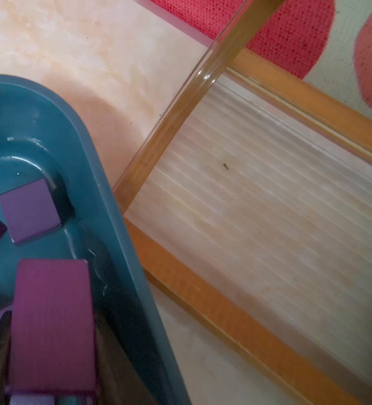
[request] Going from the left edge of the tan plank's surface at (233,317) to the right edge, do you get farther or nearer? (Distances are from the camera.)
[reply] farther
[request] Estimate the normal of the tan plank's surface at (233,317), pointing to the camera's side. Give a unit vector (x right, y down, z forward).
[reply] (0.59, -0.41, -0.70)
